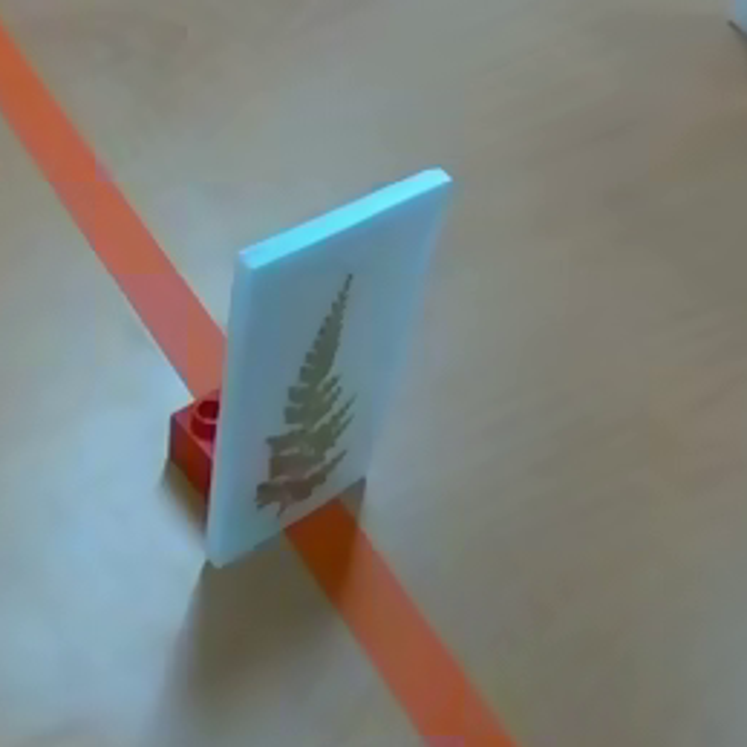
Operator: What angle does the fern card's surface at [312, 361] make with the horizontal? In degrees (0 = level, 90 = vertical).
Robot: 84°.
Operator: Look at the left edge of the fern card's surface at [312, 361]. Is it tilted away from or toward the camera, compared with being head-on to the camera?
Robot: Toward the camera.
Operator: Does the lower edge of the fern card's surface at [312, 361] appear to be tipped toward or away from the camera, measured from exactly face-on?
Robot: Away from the camera.
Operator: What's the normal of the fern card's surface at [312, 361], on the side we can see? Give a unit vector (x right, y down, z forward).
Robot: (0.64, 0.64, -0.43)
